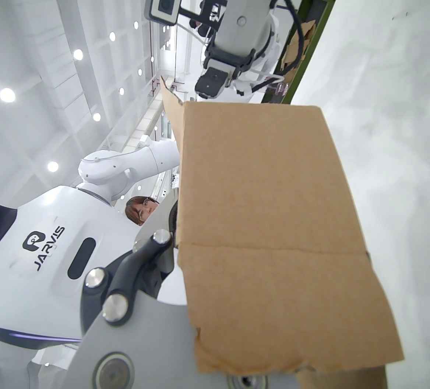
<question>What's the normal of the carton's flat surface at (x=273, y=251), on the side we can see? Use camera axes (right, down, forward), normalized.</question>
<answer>(0.15, -0.46, -0.87)</answer>
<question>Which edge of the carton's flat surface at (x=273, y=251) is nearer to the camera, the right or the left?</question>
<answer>the left edge</answer>
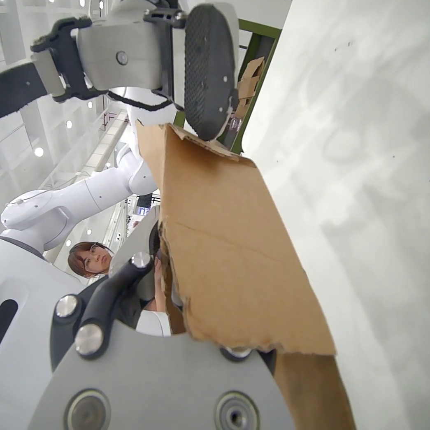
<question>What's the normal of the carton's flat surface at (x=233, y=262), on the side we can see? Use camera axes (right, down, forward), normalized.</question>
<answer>(0.42, -0.56, -0.72)</answer>
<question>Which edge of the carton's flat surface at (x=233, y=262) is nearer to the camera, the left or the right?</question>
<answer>the left edge</answer>
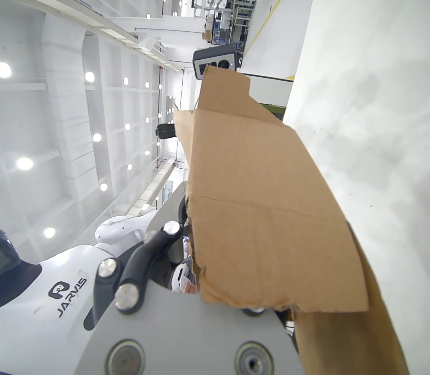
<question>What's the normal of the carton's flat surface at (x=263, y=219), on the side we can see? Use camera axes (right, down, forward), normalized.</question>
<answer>(0.23, -0.53, -0.82)</answer>
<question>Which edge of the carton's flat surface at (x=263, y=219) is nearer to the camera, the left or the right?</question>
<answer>the left edge</answer>
